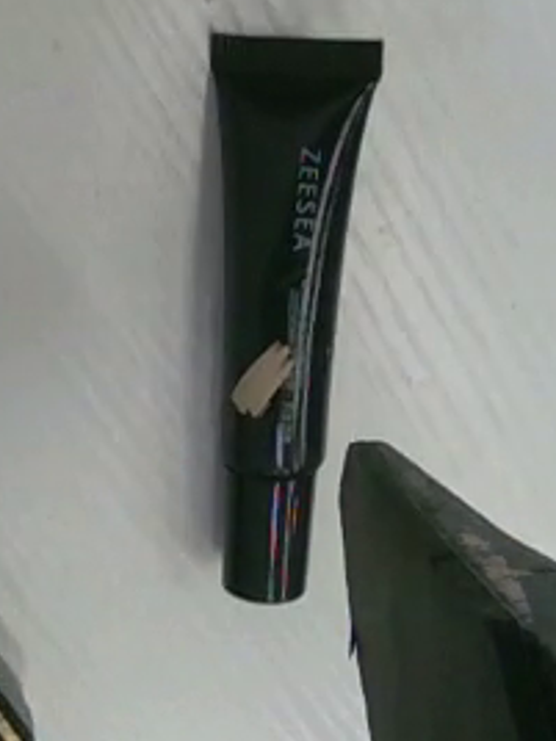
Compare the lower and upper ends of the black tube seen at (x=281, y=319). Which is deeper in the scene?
lower
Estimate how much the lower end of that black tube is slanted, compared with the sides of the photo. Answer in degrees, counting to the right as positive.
-4
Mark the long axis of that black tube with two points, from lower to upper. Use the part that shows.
(x=263, y=600) and (x=298, y=37)
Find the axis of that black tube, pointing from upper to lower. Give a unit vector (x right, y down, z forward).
(-0.06, 0.95, 0.31)
